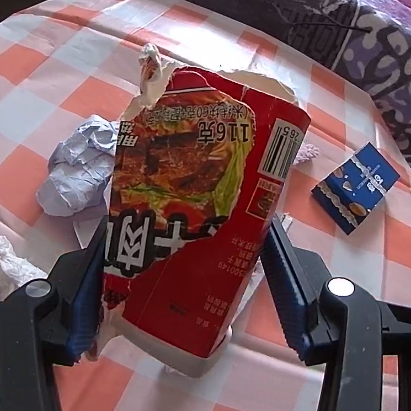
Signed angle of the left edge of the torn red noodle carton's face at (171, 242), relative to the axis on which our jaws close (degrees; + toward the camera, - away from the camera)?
-4
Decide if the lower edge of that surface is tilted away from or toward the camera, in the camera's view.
away
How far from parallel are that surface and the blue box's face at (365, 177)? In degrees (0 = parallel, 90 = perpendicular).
40°
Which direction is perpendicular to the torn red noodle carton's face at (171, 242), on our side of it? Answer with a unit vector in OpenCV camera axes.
(-0.02, 0.16, -0.99)
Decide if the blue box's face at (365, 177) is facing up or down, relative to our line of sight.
up
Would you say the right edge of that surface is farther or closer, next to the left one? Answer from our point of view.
farther
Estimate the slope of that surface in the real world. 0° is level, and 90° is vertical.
3°
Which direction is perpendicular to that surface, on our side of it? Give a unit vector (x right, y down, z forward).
(0.26, -0.45, -0.85)
